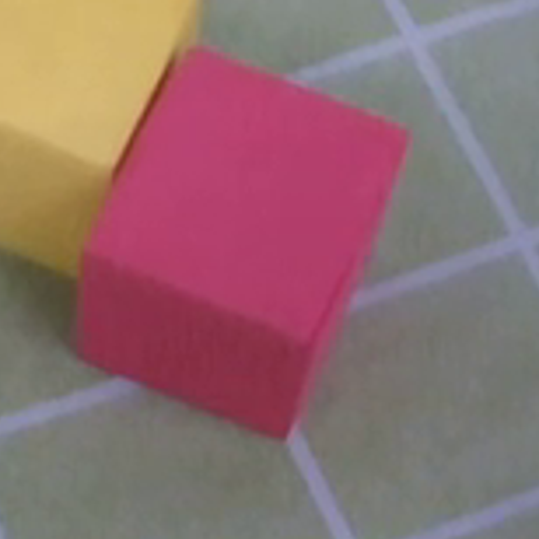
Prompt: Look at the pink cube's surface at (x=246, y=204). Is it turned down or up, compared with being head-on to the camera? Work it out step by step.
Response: Normal (right, down, forward): [0.10, -0.45, -0.89]
Result: Up.

